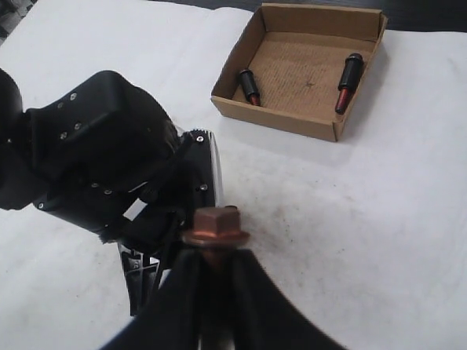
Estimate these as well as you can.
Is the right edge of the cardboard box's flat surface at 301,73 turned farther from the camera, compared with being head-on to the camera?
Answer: No
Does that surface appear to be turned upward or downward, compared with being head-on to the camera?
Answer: Up
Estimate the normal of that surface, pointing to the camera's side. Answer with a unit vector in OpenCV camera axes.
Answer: [-0.30, -0.42, -0.86]
